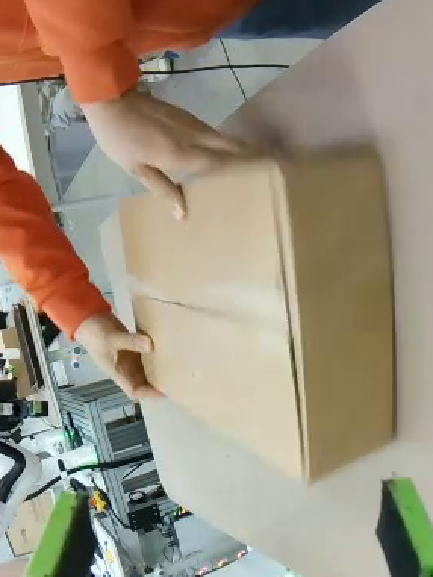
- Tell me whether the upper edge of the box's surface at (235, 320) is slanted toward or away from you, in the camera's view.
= Toward
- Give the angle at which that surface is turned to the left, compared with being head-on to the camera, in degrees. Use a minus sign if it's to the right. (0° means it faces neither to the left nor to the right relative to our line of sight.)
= 61
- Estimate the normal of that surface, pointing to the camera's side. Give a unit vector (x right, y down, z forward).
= [-0.86, 0.21, -0.45]
